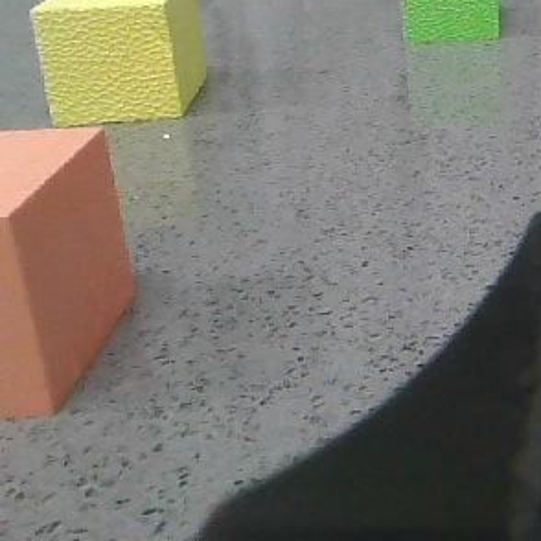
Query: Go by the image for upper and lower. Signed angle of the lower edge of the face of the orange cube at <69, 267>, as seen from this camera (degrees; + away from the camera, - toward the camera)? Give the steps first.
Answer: Normal (right, down, forward): (0.96, -0.03, -0.27)
Result: -1
